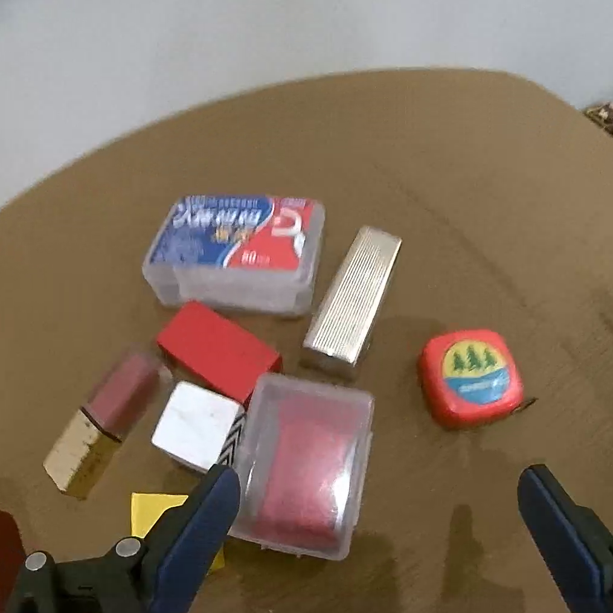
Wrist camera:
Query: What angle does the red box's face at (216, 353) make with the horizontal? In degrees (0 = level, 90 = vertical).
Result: 2 deg.
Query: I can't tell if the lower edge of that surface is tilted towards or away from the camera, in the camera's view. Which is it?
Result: Towards the camera.
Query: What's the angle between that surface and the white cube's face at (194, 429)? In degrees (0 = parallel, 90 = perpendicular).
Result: 4 deg.
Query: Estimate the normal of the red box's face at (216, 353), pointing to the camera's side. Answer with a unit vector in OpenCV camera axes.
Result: x=-0.06, y=-0.59, z=-0.81
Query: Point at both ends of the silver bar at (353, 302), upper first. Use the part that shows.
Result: (384, 231) and (322, 373)
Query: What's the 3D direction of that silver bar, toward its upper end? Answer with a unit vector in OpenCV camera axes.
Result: x=0.39, y=-0.77, z=0.51
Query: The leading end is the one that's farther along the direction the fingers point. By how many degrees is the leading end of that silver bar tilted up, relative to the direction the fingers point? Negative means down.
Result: 46
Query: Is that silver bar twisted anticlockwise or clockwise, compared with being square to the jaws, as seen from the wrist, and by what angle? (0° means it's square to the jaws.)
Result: 23 deg clockwise.
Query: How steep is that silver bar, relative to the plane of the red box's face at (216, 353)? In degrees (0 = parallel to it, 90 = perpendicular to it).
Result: 1 deg.
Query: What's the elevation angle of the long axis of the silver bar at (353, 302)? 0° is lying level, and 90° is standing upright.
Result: 0 deg.
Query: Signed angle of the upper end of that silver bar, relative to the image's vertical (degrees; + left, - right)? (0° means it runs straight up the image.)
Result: -24
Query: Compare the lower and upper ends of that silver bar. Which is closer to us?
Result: The lower end.
